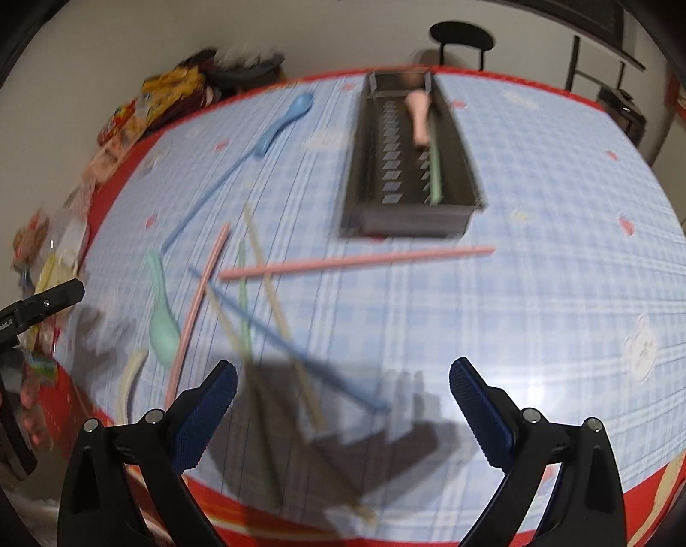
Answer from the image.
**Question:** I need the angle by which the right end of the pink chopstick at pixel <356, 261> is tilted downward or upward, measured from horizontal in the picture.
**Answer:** up by 6°

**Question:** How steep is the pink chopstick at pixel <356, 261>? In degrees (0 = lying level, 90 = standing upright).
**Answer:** 1°

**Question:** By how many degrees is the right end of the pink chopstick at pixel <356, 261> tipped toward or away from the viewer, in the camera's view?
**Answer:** toward by 8°

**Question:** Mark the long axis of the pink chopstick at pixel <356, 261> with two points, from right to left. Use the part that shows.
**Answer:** <495, 250> and <218, 276>

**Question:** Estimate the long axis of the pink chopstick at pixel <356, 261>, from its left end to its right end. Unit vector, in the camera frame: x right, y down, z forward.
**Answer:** (0.98, -0.09, -0.16)

